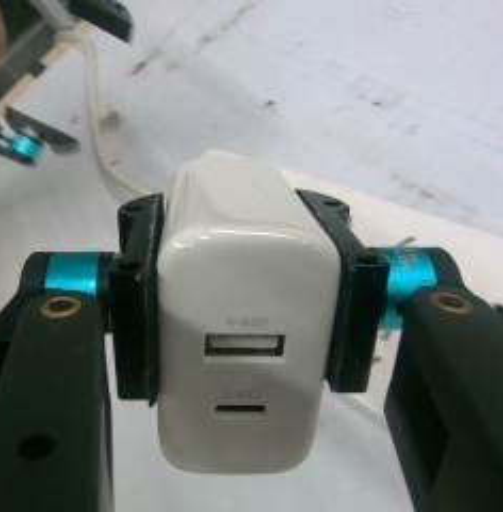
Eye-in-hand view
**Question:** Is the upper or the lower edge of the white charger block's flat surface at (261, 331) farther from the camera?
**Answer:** Lower.

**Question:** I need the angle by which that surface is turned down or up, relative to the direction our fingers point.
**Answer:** Down by 3 deg.

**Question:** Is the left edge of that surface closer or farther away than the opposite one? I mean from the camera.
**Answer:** Closer.

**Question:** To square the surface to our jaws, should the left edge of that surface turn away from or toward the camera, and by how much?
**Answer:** Turn it toward the camera by 1 deg.

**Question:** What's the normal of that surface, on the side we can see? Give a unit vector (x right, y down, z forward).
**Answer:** [0.11, 0.36, -0.92]

